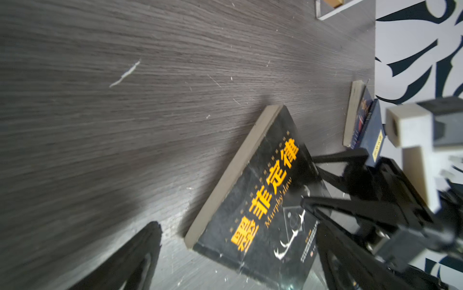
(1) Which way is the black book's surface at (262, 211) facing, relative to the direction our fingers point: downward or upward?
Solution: up
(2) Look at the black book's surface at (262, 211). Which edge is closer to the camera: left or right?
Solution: left
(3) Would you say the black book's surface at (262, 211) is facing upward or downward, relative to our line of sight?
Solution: down
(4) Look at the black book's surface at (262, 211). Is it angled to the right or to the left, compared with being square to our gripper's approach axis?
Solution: right
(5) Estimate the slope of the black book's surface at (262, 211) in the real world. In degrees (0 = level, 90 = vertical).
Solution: 3°
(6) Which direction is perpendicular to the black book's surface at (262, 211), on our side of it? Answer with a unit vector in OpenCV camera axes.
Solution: x=0.58, y=0.12, z=-0.81
